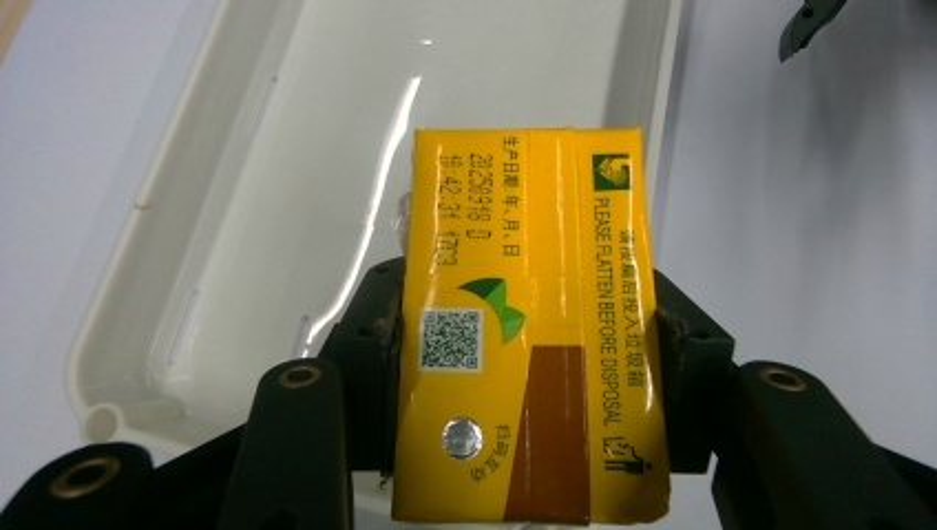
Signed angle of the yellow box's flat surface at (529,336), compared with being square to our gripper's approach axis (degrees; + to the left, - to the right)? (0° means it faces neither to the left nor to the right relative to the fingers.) 2
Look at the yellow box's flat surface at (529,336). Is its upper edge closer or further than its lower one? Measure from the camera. further
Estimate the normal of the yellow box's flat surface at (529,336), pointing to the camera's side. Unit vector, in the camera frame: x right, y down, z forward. (-0.03, -0.29, -0.96)
